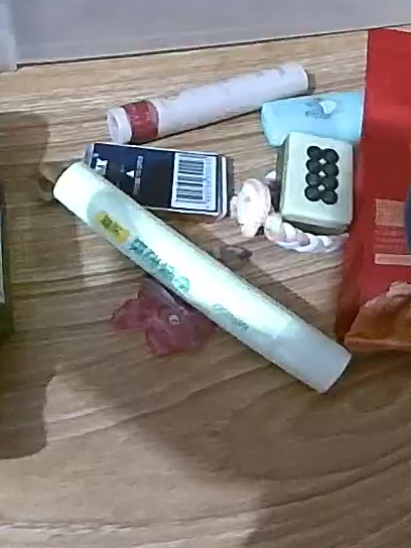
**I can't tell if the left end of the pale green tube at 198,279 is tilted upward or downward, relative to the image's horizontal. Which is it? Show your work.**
Ends: left 62,173; right 340,376
Result: upward

